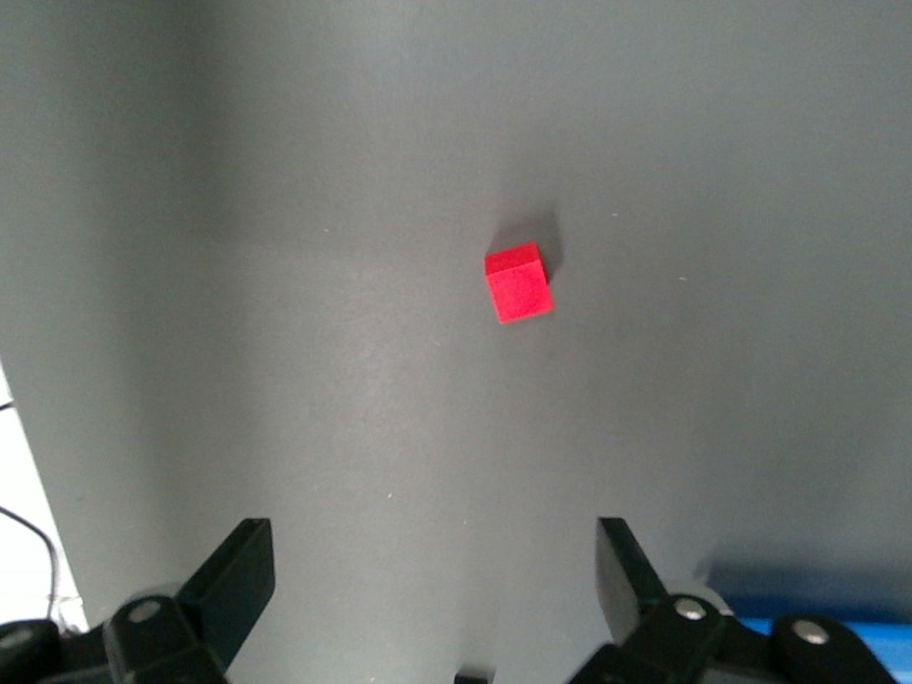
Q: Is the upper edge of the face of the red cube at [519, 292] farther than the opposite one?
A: No
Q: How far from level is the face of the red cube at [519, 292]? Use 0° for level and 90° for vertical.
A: 3°
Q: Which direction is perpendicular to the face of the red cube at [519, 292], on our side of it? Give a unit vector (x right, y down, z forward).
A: [-0.04, 0.48, -0.88]
